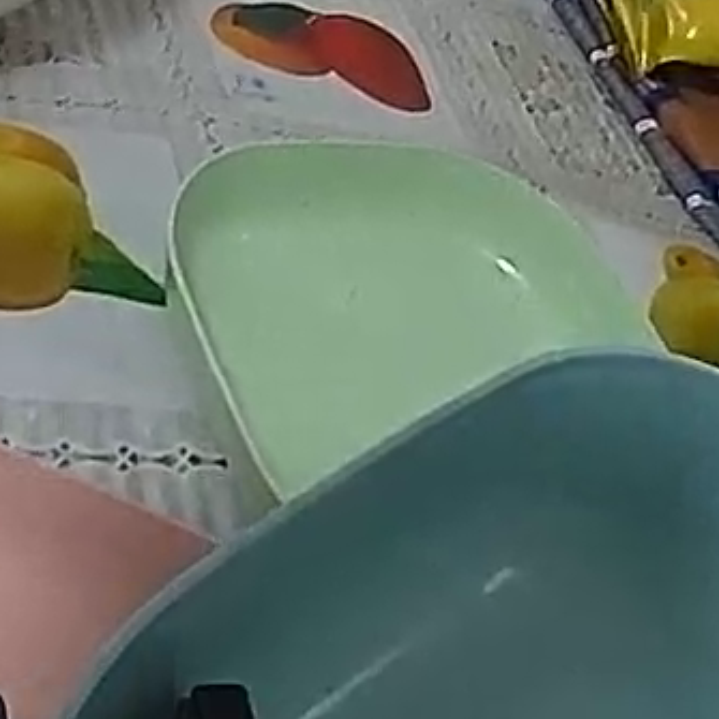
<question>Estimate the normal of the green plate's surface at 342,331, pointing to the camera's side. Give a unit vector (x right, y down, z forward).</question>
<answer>x=0.43, y=-0.60, z=-0.67</answer>
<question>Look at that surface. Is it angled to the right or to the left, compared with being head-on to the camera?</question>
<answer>Right</answer>
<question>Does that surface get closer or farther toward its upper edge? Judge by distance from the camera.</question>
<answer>Farther</answer>
